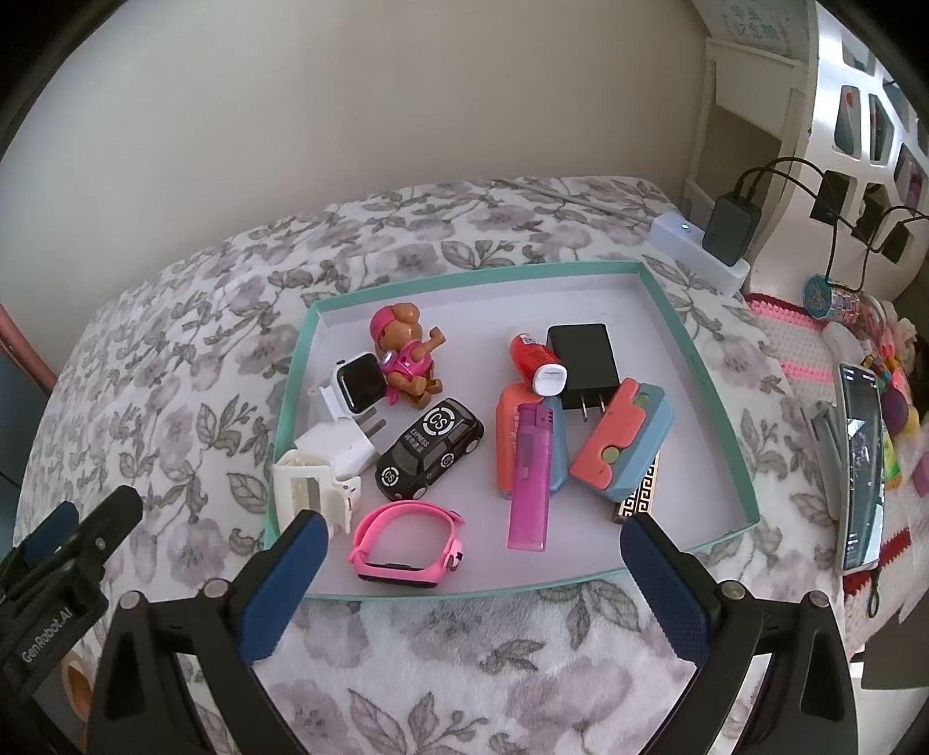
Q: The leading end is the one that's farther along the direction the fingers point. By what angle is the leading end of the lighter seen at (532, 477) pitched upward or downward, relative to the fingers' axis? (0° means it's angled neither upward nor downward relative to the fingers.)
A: 48° up.
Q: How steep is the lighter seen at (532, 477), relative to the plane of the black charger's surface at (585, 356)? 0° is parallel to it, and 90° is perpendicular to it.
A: 2°.
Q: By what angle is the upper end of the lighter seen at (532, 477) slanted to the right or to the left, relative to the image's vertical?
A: 3° right.
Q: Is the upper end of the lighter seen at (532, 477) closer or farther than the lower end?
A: Farther.
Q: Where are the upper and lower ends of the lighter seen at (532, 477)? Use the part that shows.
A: (534, 402) and (527, 551)
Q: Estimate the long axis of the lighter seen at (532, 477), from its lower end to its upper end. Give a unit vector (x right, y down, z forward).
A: (0.11, -0.84, 0.53)
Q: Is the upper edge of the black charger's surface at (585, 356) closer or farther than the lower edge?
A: Farther.
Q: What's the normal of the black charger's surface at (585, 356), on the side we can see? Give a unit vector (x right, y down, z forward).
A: (-0.07, -0.51, -0.86)
